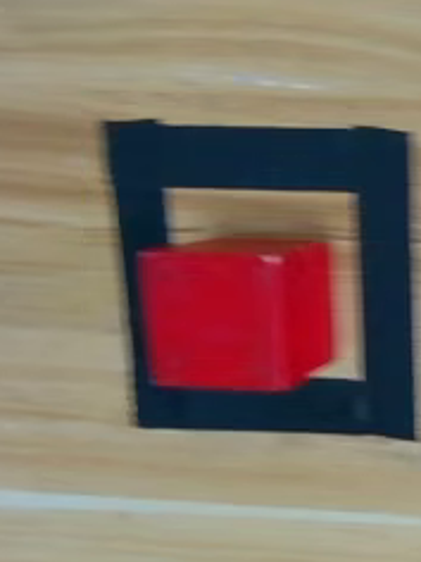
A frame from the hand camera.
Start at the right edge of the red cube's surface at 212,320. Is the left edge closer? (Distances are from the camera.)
No
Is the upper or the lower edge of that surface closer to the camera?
The upper edge
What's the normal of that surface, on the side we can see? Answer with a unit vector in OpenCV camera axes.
x=-0.47, y=0.15, z=-0.87
